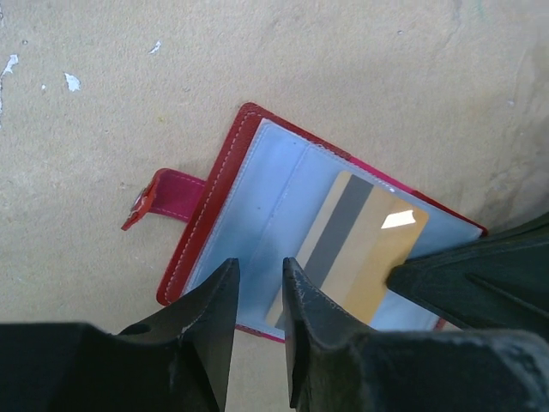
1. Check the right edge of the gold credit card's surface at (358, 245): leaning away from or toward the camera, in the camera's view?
away
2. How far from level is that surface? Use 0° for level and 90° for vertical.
1 degree
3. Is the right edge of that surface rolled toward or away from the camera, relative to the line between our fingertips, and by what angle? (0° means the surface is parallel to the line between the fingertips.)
12 degrees away
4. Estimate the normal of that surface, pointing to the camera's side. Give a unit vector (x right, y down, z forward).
x=0.21, y=0.17, z=-0.96
